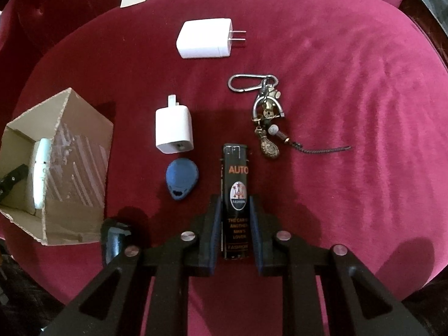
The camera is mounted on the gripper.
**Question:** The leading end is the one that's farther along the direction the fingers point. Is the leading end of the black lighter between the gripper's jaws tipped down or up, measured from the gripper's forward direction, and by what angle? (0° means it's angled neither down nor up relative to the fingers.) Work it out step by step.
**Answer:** Ends: upper (234,143); lower (236,259)
Axis, lower to upper (right, down, forward): x=0.00, y=-0.99, z=0.17
Fingers: x=0.06, y=-0.34, z=0.94
Result: Up by 60 deg

